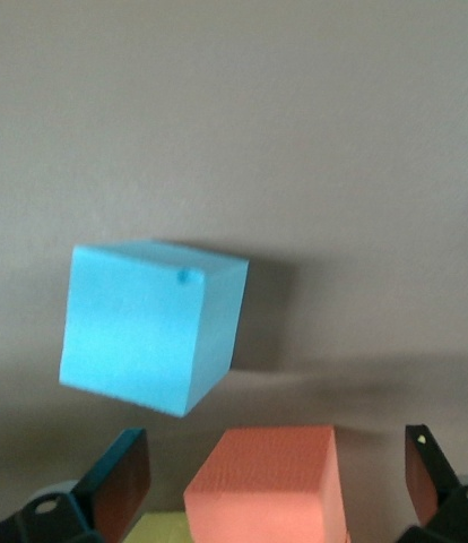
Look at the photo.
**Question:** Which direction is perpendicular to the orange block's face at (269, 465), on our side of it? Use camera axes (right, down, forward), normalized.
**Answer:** x=-0.09, y=-1.00, z=-0.03

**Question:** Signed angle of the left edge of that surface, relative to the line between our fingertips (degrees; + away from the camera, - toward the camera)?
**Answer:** 4

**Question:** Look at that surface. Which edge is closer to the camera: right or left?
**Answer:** right

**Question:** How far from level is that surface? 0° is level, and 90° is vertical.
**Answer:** 87°

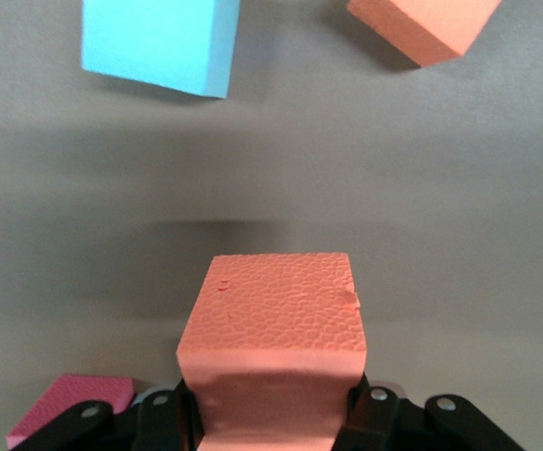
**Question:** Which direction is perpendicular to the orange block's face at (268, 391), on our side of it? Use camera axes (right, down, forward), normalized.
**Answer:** x=-0.06, y=0.39, z=-0.92

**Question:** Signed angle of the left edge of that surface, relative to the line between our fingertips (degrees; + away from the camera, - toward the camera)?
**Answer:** 0

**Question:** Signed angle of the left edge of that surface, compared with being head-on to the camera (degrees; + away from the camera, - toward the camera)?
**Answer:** 5

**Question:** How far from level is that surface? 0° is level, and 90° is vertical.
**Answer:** 5°

